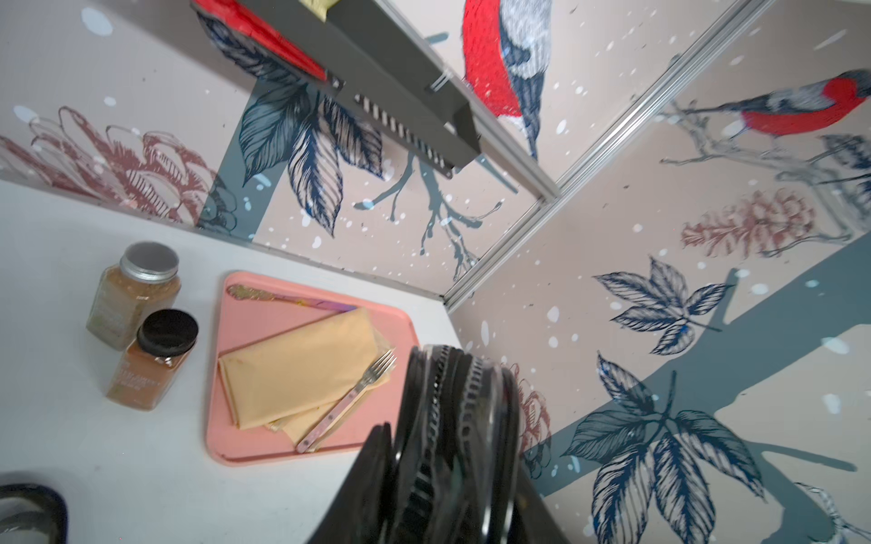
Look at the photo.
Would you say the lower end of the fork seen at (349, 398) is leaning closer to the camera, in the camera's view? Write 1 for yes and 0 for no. 1
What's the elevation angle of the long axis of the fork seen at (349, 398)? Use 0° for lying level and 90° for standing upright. 1°.
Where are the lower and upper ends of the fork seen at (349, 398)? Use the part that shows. (298, 453) and (393, 352)
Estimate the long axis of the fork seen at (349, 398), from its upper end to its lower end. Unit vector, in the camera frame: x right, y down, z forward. [-0.35, 0.24, -0.91]
